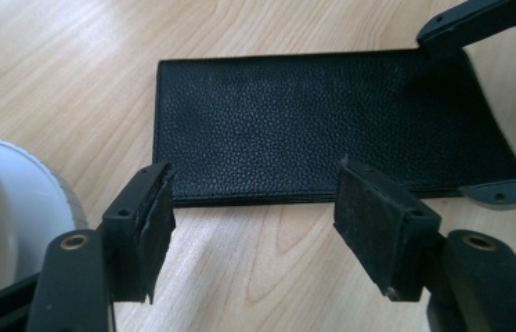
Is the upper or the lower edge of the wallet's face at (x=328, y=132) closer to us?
lower
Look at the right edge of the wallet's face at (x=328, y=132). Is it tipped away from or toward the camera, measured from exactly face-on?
away
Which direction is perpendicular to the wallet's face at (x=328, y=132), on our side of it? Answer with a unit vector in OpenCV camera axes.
x=0.10, y=-0.37, z=-0.92
